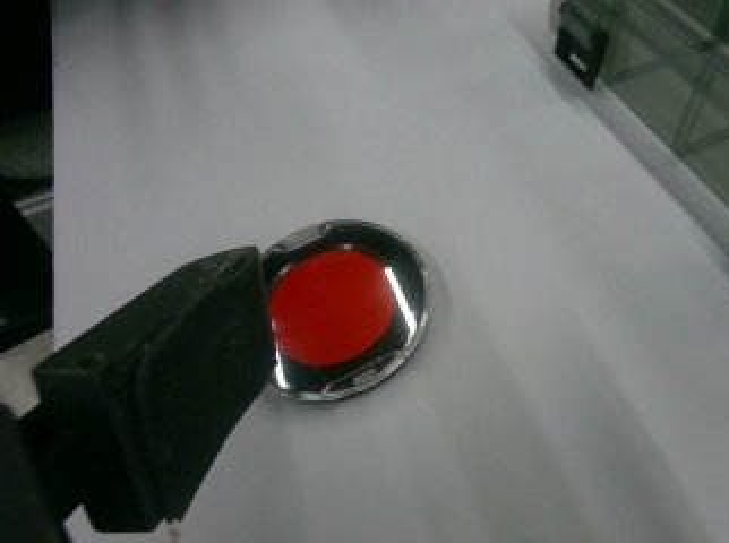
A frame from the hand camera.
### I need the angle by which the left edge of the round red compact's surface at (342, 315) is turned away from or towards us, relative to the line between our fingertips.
3° away

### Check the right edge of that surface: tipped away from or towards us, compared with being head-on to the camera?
towards

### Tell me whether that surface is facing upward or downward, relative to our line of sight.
up

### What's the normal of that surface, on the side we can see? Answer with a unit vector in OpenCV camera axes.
[-0.24, -0.52, -0.82]

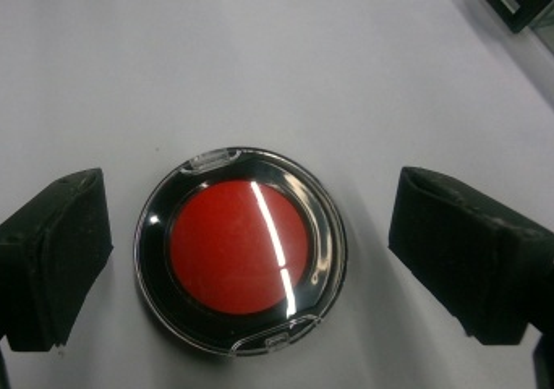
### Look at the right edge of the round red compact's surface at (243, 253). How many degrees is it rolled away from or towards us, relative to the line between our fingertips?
2° towards

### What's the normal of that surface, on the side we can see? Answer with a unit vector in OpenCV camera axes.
[0.11, -0.37, -0.92]

